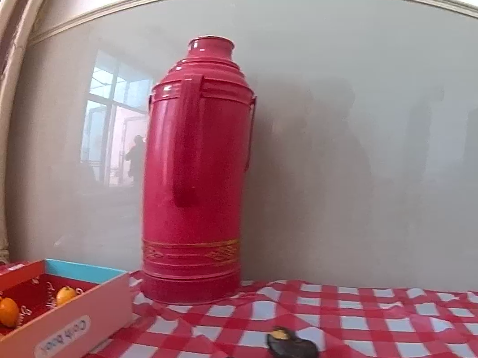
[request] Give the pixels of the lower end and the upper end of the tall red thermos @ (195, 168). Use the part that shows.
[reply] (193, 303) and (215, 36)
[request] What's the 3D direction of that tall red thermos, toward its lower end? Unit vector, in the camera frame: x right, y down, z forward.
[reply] [-0.06, 1.00, 0.02]
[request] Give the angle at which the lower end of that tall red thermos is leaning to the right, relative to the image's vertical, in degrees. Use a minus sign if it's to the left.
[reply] -5
